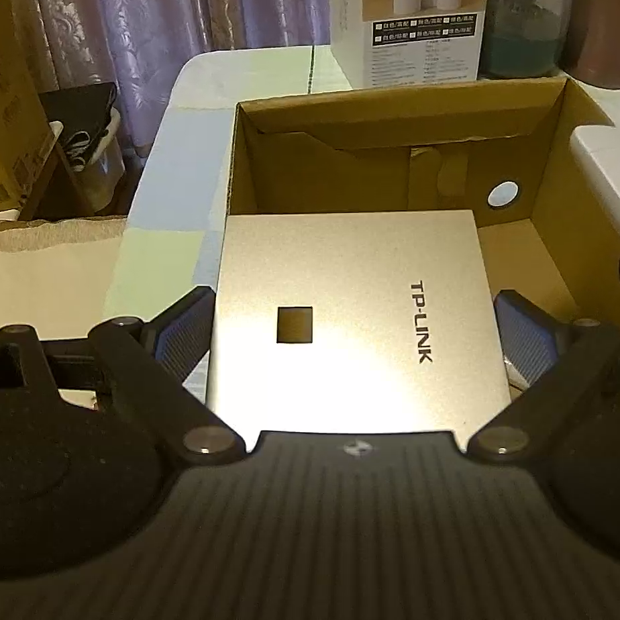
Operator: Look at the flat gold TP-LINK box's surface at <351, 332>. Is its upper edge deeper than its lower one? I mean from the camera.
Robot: Yep.
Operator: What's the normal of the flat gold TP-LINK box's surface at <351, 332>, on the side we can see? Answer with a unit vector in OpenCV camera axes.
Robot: (-0.07, -0.44, -0.89)
